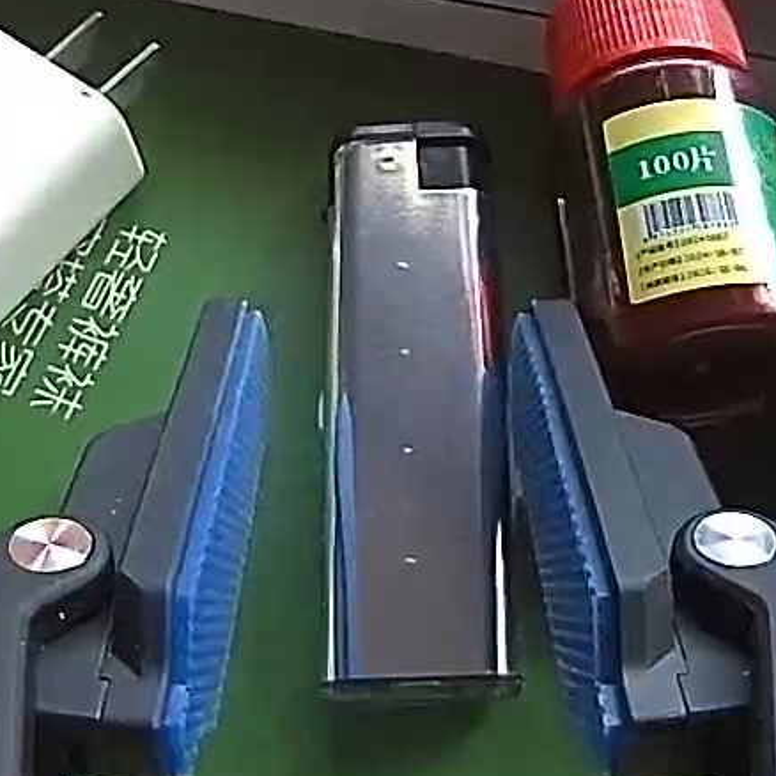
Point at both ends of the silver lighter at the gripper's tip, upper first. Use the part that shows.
<407, 123> and <422, 700>
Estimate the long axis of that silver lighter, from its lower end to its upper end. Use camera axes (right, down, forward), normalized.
(-0.01, -0.90, 0.43)
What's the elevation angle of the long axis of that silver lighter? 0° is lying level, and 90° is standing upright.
1°
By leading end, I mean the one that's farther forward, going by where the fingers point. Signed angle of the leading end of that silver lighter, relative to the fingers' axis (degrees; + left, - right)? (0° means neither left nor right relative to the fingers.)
0
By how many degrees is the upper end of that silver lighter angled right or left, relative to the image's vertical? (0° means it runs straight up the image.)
left by 2°
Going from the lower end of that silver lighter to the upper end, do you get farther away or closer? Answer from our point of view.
farther away
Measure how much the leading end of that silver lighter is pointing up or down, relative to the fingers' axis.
up by 33°
